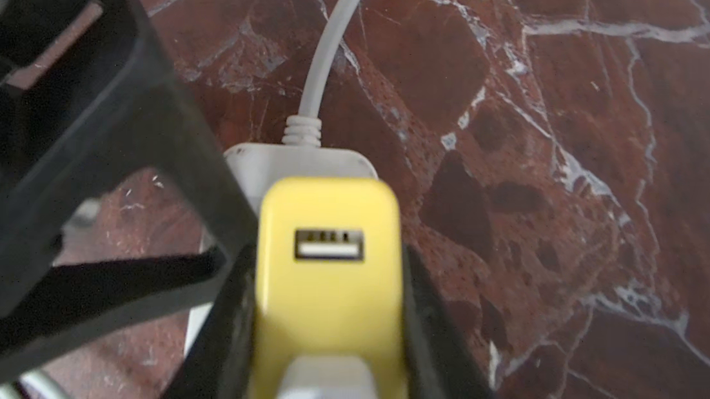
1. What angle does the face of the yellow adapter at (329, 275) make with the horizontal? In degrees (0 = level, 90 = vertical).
1°
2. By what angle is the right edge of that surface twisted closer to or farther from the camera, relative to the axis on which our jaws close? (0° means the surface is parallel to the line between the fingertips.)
0°
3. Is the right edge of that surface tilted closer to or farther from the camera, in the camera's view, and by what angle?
0°
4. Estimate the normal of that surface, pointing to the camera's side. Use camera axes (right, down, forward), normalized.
(0.06, -0.05, -1.00)
